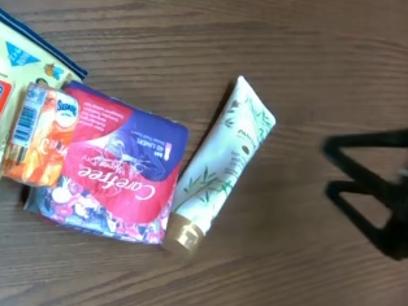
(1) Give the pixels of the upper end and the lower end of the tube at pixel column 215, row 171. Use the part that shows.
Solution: column 264, row 86 and column 169, row 250
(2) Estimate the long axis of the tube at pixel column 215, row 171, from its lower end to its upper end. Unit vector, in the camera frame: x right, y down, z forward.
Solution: [0.43, -0.73, 0.54]
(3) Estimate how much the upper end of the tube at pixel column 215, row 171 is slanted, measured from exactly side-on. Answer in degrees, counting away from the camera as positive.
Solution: 33
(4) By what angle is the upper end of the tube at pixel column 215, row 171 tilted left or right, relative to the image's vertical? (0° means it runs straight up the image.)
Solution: 30° right
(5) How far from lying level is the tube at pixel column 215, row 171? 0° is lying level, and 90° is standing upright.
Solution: 8°
